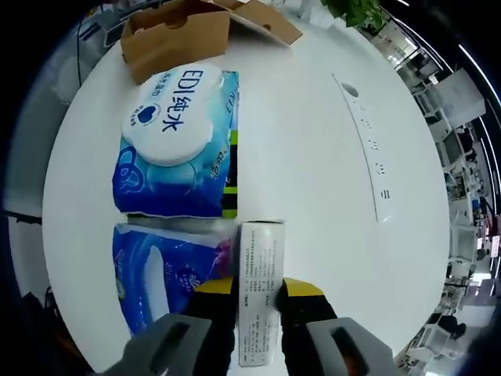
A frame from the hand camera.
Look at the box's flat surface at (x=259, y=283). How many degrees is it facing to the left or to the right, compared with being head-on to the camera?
Right by 9°.

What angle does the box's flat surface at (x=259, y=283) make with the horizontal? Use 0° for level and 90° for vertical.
4°.

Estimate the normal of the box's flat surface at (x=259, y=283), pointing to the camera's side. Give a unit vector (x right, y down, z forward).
[0.10, -0.28, -0.95]

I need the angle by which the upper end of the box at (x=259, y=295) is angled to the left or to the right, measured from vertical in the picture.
Right by 3°.

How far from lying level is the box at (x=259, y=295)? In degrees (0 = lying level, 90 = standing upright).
1°.

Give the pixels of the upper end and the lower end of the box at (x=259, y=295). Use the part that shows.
(x=262, y=221) and (x=255, y=367)

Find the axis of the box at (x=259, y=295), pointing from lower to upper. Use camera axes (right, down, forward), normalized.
[0.05, -0.96, 0.27]

